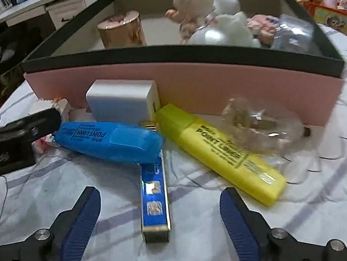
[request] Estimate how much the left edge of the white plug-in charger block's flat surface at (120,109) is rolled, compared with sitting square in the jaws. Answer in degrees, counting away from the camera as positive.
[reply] 16
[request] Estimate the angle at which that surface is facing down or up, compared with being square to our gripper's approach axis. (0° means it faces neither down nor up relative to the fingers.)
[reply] down by 33°
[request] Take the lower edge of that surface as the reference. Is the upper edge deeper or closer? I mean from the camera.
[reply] closer
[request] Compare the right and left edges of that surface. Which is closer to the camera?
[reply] the right edge
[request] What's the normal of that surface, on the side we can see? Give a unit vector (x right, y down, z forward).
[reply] (-0.23, 0.69, -0.68)
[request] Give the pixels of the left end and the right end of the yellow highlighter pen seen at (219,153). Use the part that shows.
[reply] (157,111) and (280,196)
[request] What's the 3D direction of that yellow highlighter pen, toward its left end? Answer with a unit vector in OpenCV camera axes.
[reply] (-0.71, -0.49, 0.51)
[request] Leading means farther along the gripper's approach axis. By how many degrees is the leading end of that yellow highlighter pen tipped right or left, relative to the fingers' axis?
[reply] left by 46°
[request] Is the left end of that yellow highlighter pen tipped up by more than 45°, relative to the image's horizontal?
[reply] no
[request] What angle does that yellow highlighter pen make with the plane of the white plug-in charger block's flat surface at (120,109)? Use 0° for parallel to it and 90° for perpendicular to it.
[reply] 32°
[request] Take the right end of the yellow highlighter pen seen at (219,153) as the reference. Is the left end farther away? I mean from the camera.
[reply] yes
